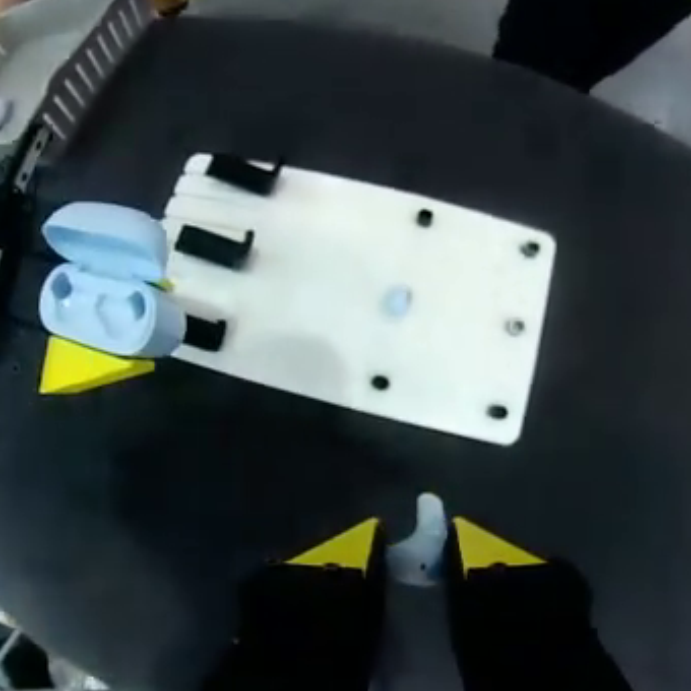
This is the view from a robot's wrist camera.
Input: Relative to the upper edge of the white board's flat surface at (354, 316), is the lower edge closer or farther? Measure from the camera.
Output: Closer
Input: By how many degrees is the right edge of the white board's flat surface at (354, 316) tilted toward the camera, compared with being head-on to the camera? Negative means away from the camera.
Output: 4
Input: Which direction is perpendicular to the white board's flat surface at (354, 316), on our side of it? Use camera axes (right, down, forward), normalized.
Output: [-0.09, -0.14, -0.99]
